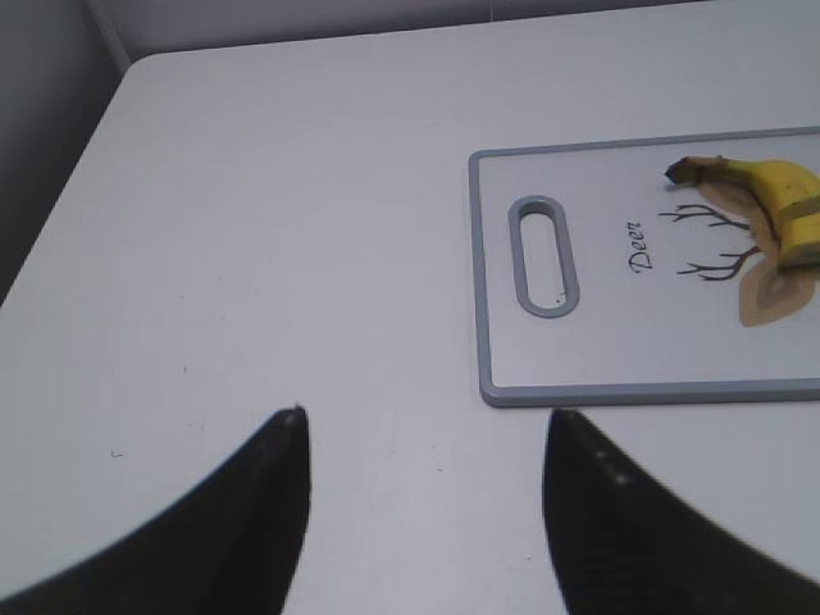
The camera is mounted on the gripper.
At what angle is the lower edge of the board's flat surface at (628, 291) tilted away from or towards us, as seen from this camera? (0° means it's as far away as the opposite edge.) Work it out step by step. Normal (right, down, forward): [-0.12, -0.61, -0.79]
Result: 39 degrees towards us
